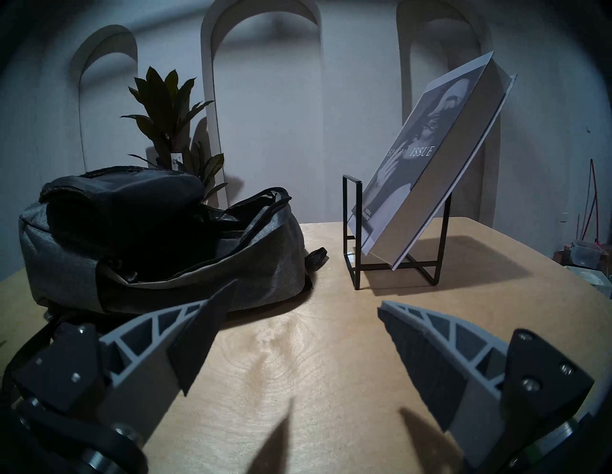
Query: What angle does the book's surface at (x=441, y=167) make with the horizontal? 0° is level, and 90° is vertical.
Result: 88°
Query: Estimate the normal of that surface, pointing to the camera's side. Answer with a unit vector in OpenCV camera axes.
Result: x=-0.02, y=0.30, z=-0.95
